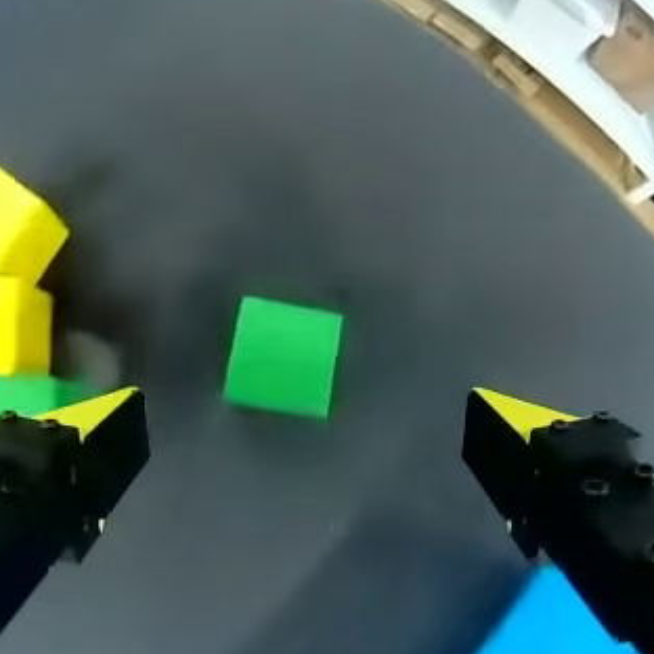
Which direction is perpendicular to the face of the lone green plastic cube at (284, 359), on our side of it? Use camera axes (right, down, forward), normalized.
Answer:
(0.17, -0.15, -0.97)
